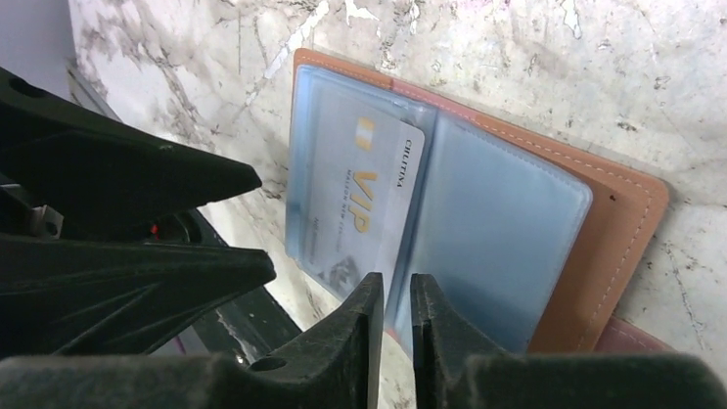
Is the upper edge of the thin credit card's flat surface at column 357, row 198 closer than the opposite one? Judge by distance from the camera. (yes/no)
Yes.
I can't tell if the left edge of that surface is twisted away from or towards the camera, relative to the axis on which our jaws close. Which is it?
Away from the camera.
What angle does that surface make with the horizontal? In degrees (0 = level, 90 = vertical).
3 degrees.
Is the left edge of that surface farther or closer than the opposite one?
Farther.
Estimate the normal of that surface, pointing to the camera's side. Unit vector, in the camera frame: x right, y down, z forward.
[-0.73, 0.21, -0.65]
